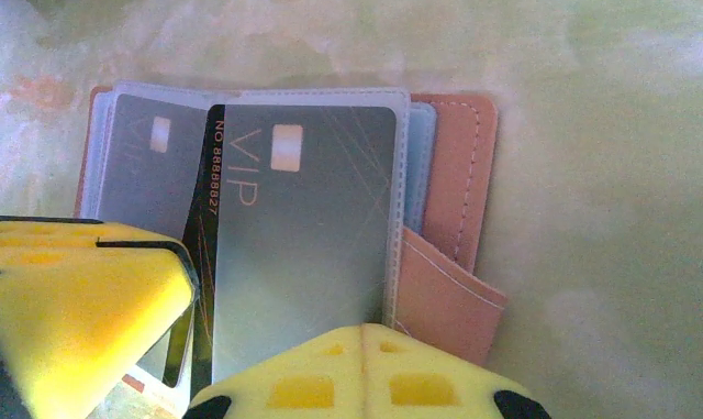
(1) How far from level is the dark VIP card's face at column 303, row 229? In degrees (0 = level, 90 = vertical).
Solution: 6°
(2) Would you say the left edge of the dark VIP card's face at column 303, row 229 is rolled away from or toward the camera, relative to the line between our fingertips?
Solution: away
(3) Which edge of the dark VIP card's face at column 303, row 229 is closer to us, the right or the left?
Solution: right
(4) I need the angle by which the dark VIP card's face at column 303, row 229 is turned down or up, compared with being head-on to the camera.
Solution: down by 5°
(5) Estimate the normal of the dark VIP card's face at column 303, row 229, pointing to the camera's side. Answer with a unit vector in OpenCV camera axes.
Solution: (-0.48, 0.03, -0.88)
